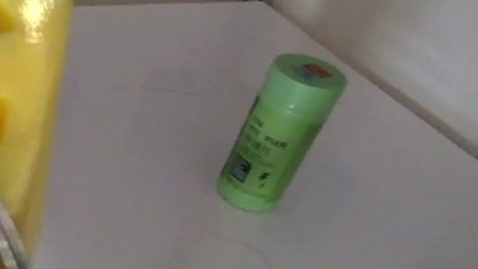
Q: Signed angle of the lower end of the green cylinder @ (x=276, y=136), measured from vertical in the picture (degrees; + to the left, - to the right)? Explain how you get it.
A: Ends: lower (x=238, y=207); upper (x=318, y=58)
Result: 28
